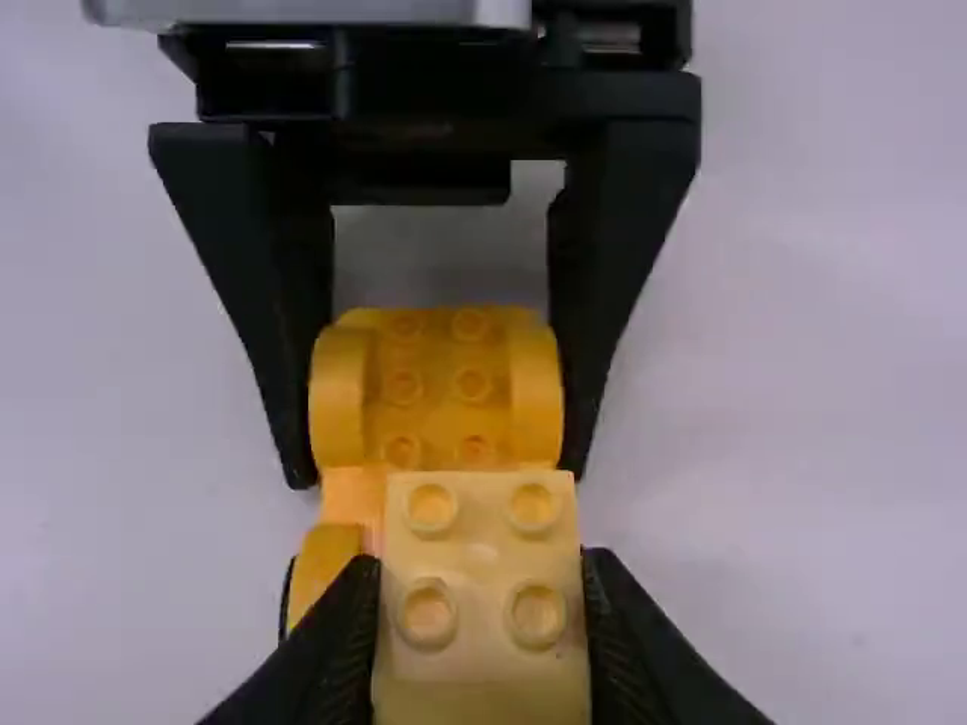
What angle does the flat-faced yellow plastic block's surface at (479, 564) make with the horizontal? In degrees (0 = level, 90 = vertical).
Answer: 6°.
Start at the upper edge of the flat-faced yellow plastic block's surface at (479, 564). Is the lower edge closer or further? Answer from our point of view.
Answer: Closer.
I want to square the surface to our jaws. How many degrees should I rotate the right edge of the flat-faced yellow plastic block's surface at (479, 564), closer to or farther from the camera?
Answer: Turn it 2° closer to the camera.
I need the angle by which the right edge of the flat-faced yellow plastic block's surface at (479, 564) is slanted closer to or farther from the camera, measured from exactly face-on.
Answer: 0°.
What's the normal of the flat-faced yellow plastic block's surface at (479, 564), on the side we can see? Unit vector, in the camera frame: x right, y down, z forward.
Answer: x=0.01, y=-0.54, z=-0.84
